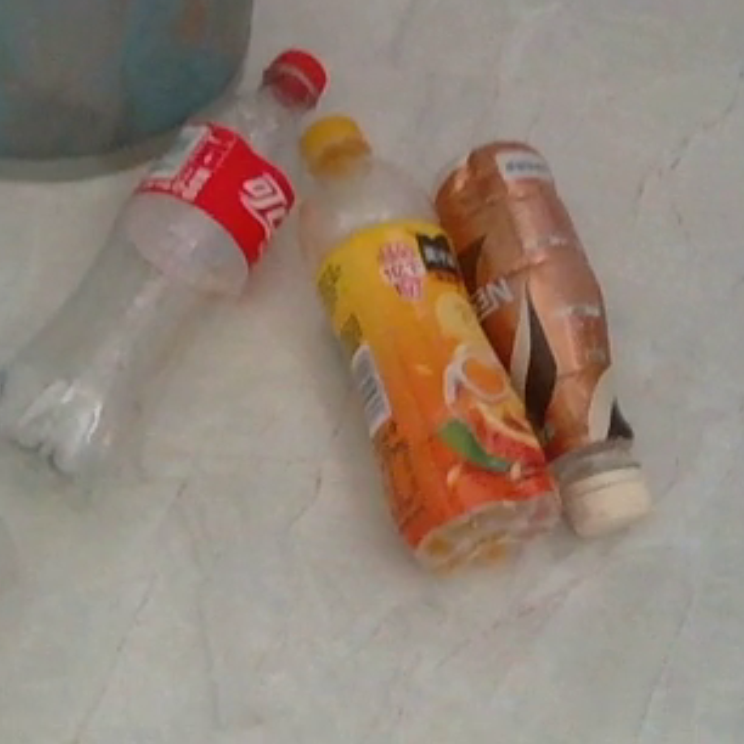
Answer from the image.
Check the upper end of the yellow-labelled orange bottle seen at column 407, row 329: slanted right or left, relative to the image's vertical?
Left.
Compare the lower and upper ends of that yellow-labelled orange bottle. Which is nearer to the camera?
Lower.
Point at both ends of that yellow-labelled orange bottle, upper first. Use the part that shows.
column 320, row 120 and column 502, row 555
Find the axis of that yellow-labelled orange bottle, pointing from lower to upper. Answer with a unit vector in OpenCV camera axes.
[-0.30, -0.81, 0.49]
